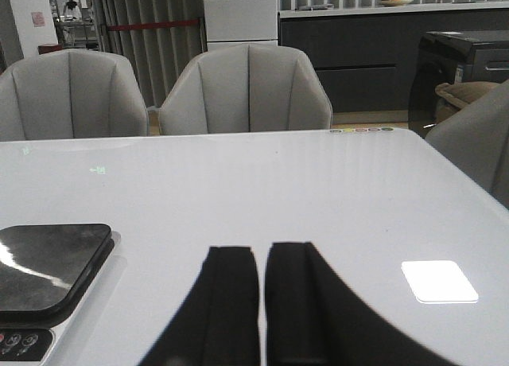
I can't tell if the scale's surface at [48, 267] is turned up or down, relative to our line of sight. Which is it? Up.
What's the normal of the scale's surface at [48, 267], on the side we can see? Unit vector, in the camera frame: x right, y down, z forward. [-0.04, -0.90, -0.43]
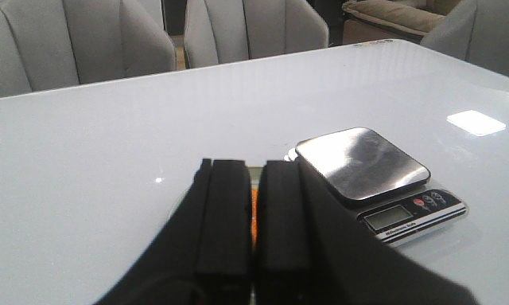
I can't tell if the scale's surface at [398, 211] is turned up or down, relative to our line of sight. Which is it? Up.
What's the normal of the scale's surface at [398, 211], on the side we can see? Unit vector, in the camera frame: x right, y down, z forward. [0.05, -0.78, -0.63]
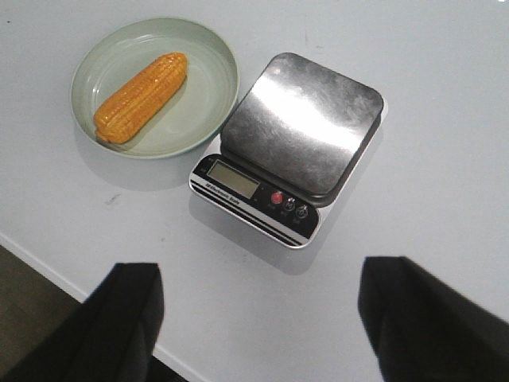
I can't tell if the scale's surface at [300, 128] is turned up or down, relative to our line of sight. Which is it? Up.
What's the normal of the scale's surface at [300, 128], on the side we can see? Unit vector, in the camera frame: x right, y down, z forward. [-0.05, -0.37, -0.93]
